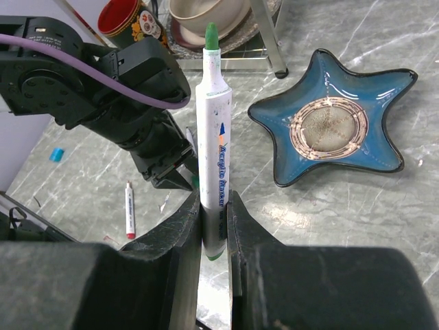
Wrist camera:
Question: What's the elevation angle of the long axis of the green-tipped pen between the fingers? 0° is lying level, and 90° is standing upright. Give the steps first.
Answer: Ends: lower <214, 259>; upper <212, 23>
Axis, upper to lower (right, down, forward): [-0.01, 0.84, 0.54]
Up: [-0.43, -0.39, -0.81]
Result: 50 degrees

